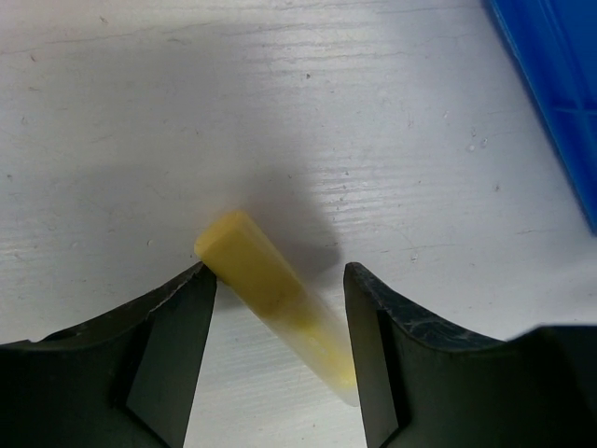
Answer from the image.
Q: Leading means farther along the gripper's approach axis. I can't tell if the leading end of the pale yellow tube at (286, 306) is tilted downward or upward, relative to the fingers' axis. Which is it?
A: up
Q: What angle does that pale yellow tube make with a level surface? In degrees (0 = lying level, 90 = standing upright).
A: 2°
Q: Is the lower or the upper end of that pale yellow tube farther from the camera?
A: lower
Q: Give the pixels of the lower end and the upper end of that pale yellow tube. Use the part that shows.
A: (365, 396) and (213, 223)
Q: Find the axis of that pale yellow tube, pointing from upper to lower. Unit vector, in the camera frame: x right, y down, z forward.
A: (0.54, 0.72, 0.44)
